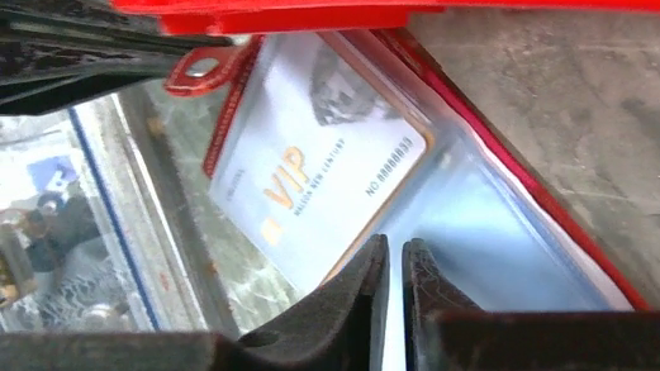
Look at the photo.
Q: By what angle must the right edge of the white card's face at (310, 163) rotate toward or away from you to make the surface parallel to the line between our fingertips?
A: turn it 31° away from me
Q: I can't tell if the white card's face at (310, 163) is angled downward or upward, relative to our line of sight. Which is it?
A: down
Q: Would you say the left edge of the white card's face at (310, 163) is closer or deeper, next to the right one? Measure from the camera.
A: deeper
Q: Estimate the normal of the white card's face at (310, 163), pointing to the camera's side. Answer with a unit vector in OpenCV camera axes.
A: (-0.65, 0.30, -0.70)
